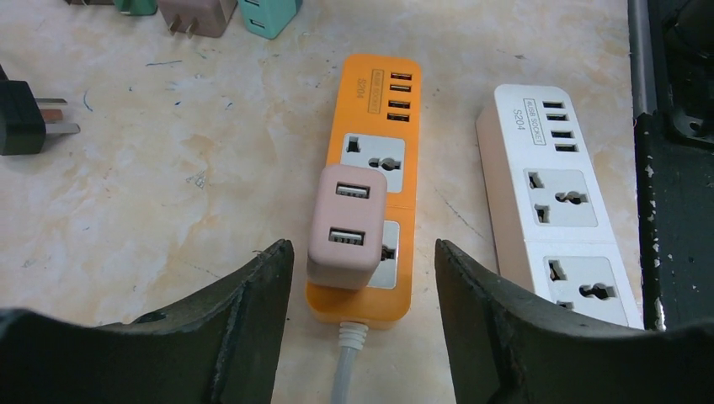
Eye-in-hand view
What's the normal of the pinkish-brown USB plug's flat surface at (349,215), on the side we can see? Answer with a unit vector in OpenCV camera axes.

(0.05, -0.37, -0.93)

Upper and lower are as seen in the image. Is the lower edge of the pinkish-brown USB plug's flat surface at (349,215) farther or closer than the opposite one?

closer

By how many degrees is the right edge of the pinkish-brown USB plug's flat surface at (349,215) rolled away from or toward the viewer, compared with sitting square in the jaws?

4 degrees away

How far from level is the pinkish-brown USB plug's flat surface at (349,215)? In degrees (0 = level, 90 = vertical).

3 degrees

